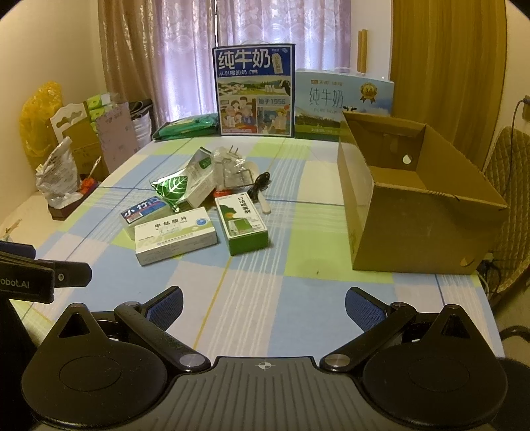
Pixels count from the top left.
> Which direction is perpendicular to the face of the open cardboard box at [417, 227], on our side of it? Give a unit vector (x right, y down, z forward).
[-0.18, 0.59, -0.79]
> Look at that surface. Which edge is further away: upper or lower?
lower
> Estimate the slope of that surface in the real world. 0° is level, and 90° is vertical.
90°
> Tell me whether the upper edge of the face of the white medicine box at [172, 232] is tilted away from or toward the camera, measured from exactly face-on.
away
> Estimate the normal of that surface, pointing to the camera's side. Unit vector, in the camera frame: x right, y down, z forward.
[-0.01, -0.81, -0.59]
